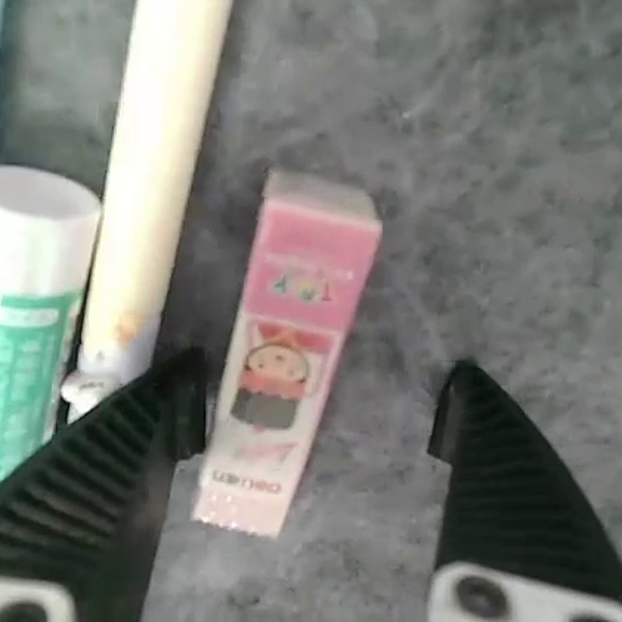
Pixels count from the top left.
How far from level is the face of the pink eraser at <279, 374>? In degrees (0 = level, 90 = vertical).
2°
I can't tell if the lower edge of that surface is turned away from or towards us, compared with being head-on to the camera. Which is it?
away from us
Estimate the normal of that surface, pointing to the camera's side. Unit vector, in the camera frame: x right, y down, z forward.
x=0.04, y=0.46, z=-0.89
